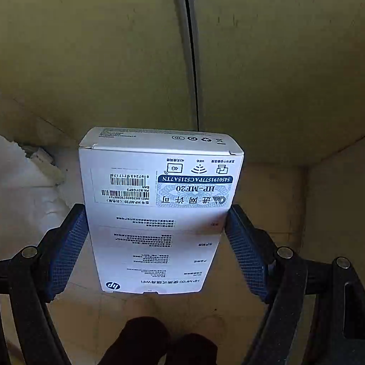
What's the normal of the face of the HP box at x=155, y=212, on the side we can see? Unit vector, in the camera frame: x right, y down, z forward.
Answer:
(0.12, 0.42, -0.90)
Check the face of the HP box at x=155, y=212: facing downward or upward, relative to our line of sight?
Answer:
Down
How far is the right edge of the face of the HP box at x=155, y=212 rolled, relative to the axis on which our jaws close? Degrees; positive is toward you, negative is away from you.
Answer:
0
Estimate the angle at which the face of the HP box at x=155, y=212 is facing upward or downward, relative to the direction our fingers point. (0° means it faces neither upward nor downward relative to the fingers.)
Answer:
Down by 2 degrees
